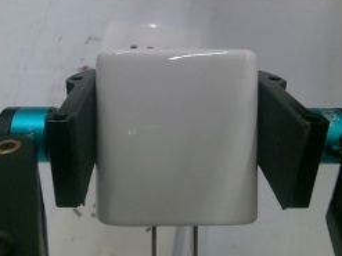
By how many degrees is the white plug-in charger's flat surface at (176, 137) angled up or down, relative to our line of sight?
down by 8 deg
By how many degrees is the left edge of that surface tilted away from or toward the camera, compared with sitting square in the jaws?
0 deg
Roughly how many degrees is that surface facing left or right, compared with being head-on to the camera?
right by 5 deg
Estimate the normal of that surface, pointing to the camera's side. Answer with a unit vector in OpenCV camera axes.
(0.08, 0.11, -0.99)
